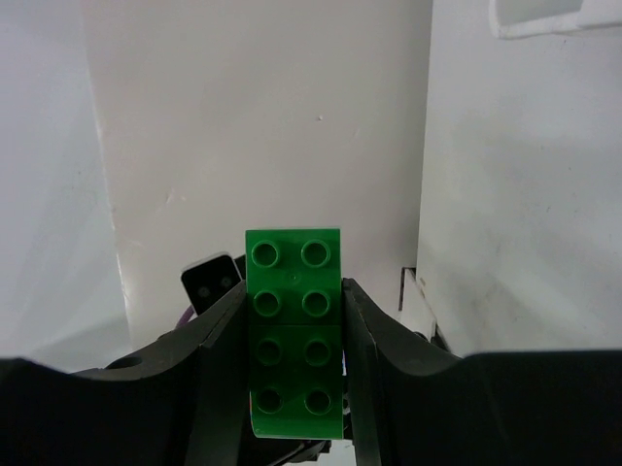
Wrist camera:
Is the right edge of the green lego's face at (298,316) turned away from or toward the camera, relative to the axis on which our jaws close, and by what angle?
toward by 7°
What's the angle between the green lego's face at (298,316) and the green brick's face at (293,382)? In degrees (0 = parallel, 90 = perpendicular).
3°
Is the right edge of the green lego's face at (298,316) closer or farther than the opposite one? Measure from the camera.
closer
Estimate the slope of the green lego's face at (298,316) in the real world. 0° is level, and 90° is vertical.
84°
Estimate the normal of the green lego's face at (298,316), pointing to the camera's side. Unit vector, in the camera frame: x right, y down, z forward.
x=-0.13, y=-0.07, z=-0.99
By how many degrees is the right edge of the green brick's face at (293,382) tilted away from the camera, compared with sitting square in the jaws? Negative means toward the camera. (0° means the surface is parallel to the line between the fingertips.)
-4
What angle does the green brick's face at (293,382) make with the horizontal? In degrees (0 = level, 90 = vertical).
87°
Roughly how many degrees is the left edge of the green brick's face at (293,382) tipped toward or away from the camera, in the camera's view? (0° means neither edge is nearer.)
away by 8°
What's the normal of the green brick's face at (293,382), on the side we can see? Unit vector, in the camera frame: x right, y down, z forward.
x=-0.08, y=-0.04, z=-1.00
